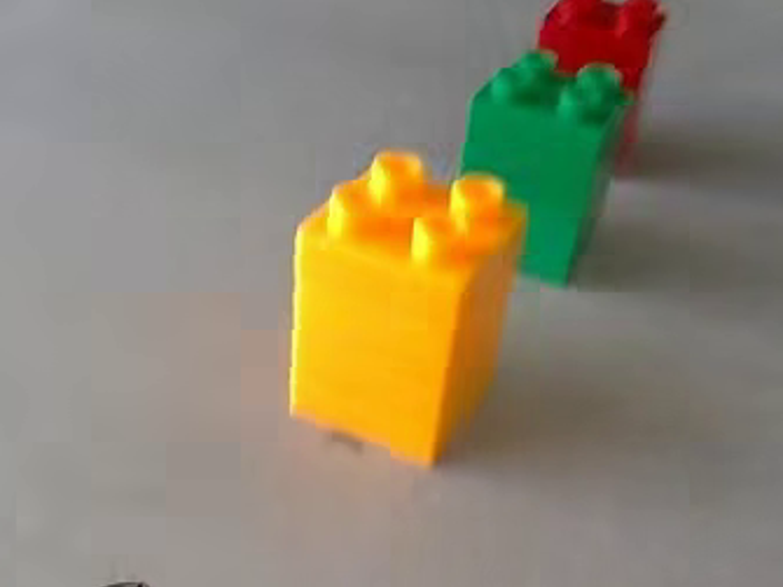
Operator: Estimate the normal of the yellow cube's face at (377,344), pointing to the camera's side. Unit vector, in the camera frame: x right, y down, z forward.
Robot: x=-0.37, y=0.33, z=-0.87
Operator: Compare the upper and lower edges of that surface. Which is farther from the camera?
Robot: the lower edge
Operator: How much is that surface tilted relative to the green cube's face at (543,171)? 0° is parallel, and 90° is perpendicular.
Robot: 4 deg
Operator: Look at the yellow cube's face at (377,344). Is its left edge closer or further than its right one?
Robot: further
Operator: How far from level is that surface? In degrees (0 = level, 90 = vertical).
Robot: 83 deg
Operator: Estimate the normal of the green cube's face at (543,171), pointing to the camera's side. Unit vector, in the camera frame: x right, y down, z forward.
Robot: x=-0.31, y=0.32, z=-0.90
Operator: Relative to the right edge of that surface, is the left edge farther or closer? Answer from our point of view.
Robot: farther
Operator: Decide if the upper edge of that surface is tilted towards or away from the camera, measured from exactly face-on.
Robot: towards the camera
